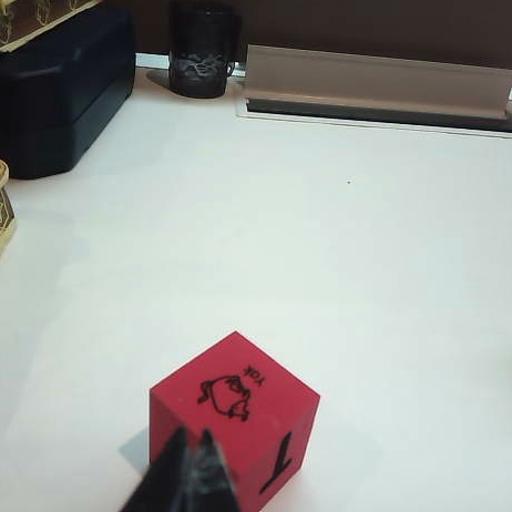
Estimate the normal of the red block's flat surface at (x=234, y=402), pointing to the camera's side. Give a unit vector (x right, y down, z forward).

x=0.11, y=-0.80, z=-0.59

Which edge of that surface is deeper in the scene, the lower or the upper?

upper

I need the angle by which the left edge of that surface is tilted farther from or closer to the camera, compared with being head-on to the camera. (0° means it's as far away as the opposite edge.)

closer by 6 degrees

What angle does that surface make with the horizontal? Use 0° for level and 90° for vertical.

1 degree

